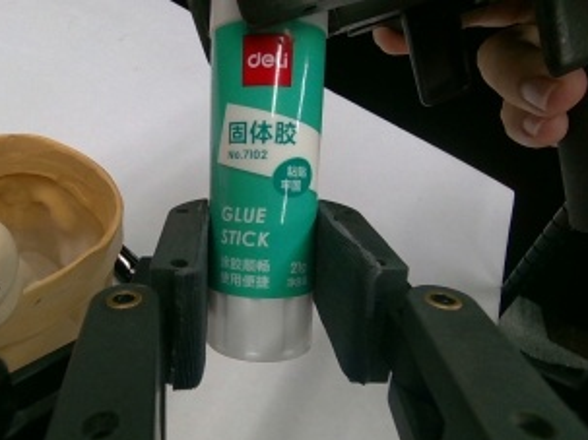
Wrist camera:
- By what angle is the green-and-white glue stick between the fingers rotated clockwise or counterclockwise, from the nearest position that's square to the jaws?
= 1 degree clockwise.
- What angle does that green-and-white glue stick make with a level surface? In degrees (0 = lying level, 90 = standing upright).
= 49 degrees.
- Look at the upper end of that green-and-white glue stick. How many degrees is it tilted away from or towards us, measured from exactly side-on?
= 2 degrees towards us.
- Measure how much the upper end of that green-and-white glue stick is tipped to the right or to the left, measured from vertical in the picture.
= 2 degrees to the right.
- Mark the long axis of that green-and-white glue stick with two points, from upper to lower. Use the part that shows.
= column 269, row 1 and column 259, row 359
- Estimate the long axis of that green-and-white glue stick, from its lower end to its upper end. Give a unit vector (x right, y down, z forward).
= (0.04, -0.99, -0.11)
